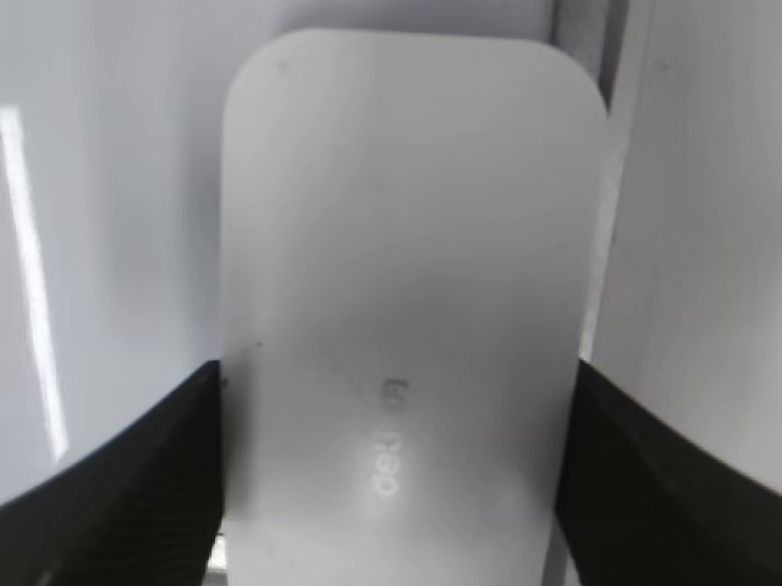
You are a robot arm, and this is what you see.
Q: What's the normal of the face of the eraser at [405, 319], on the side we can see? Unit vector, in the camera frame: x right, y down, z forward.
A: [0.00, 0.22, -0.98]
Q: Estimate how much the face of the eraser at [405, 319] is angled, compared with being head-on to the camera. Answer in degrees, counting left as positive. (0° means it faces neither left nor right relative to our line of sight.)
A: -1
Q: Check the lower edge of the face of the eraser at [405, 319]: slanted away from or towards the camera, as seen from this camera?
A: away from the camera
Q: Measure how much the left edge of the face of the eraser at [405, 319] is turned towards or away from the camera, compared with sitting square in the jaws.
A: away from the camera by 2 degrees
